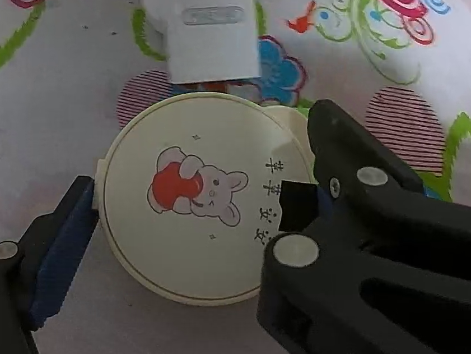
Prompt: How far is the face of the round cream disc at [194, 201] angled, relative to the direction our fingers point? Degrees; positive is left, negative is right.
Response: -6

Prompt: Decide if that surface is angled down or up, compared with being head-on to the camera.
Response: up

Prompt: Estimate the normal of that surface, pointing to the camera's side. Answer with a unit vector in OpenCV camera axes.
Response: x=0.18, y=-0.21, z=-0.96

